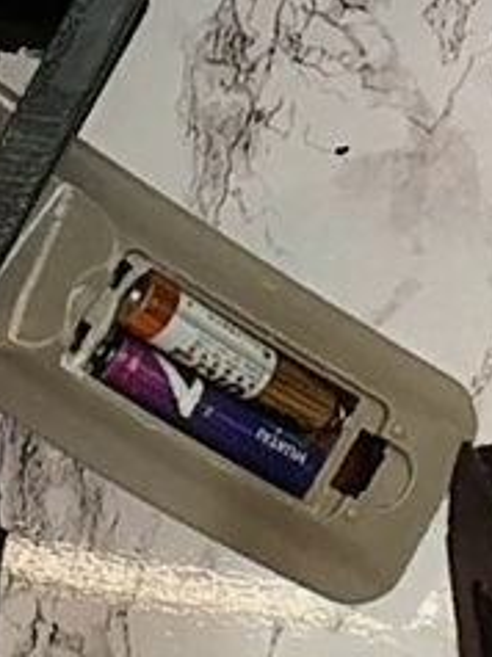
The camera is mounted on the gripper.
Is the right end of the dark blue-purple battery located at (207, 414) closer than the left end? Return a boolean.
false
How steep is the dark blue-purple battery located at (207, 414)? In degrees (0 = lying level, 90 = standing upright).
32°
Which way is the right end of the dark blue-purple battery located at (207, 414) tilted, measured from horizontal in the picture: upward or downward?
down
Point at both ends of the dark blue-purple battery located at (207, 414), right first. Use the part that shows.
(316, 478) and (100, 348)
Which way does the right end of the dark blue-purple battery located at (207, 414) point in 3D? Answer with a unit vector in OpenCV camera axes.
[0.82, 0.53, 0.22]
